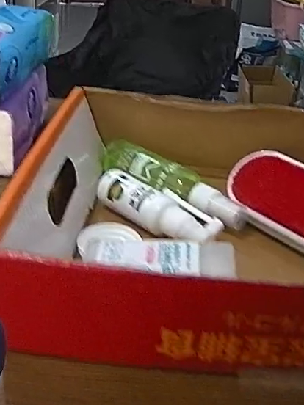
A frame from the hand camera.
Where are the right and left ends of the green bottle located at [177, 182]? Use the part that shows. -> [247, 219] and [107, 145]
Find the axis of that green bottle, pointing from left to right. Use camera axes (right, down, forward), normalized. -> (0.77, 0.43, -0.47)
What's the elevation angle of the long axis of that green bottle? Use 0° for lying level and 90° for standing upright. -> 5°
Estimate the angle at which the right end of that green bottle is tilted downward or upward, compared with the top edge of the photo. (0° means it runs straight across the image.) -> down by 28°
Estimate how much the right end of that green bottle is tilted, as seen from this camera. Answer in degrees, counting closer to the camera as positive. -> 27
